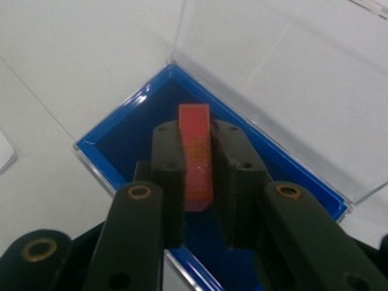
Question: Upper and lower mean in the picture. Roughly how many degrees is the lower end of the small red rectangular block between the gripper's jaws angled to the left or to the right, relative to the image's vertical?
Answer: right by 5 degrees

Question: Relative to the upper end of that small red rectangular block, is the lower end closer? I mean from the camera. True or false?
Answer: true

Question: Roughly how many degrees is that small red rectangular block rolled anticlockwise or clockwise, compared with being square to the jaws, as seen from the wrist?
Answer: anticlockwise by 4 degrees

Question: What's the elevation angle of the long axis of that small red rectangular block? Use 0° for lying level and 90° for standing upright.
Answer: 2 degrees

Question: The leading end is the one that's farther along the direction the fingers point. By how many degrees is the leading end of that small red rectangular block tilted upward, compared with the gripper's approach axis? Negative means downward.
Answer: 46

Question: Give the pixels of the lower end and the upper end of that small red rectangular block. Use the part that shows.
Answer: x=202, y=210 and x=193, y=103

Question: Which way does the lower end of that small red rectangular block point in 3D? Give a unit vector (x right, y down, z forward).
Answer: [0.08, 0.92, -0.38]

